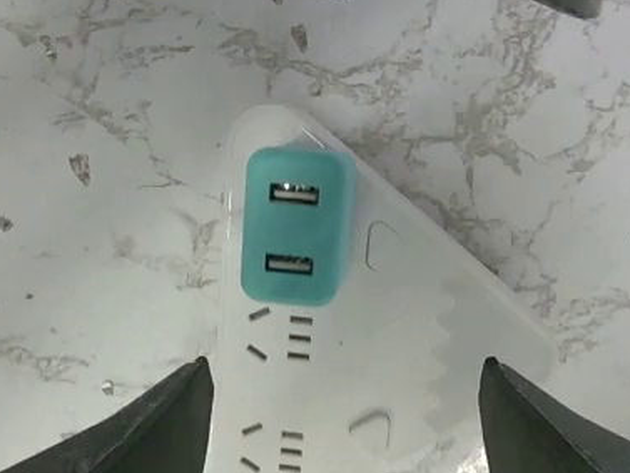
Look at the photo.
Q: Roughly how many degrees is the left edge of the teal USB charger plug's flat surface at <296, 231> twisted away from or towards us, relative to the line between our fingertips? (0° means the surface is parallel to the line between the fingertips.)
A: away by 2 degrees
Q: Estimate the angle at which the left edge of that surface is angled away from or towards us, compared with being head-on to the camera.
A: away by 7 degrees
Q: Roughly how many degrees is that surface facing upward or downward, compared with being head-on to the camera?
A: down by 7 degrees
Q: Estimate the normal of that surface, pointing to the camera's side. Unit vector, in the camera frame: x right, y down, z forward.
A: x=-0.09, y=0.13, z=-0.99
